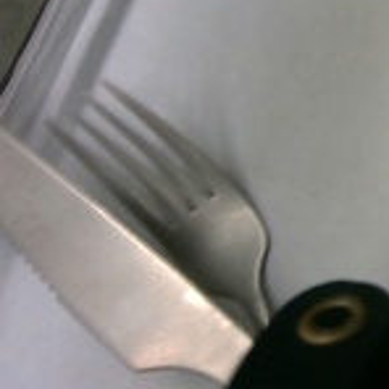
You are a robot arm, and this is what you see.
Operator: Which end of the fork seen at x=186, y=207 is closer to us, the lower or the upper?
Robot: The lower end.
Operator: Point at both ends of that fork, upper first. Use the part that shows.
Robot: x=86, y=93 and x=278, y=312
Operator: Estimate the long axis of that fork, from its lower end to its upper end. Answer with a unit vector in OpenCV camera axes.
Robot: (-0.52, -0.66, 0.54)
